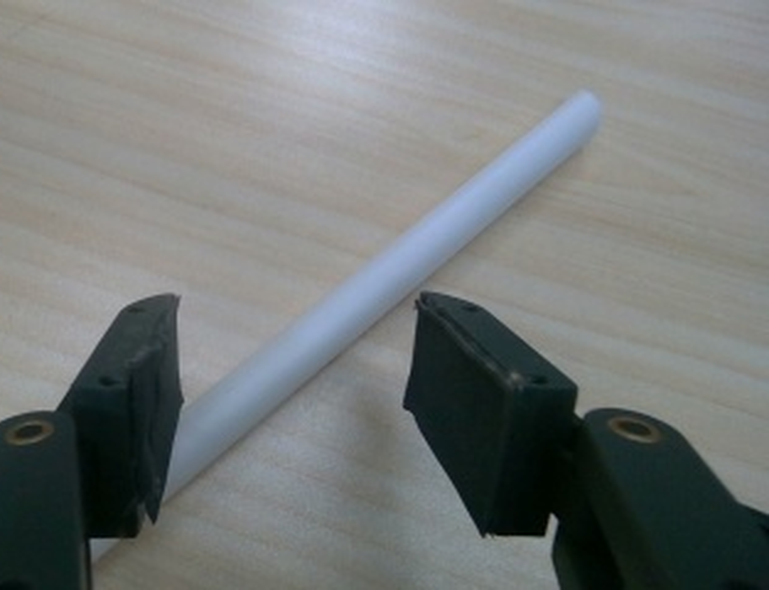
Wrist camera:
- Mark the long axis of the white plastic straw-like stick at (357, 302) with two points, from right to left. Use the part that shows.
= (598, 102) and (149, 473)
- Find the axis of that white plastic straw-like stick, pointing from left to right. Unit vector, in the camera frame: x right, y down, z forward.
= (0.68, -0.59, 0.44)
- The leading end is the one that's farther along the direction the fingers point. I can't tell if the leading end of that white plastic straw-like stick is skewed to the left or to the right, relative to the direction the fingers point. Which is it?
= To the right.
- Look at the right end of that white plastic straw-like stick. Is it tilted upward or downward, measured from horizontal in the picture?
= Upward.
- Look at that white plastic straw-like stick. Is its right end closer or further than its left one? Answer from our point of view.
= Further.
